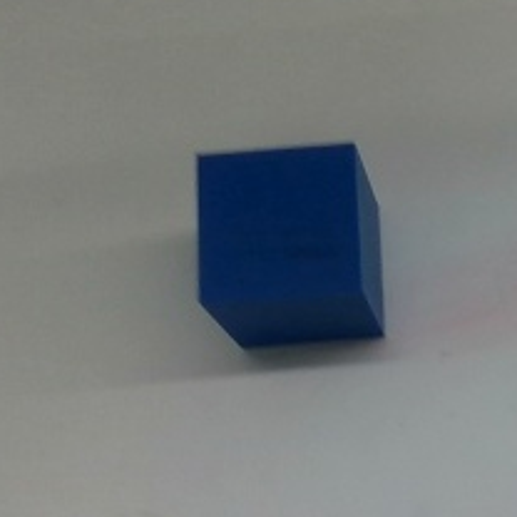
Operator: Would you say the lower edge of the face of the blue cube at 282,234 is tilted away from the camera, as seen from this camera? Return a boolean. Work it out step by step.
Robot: Normal (right, down, forward): x=-0.21, y=-0.32, z=-0.92
Result: false
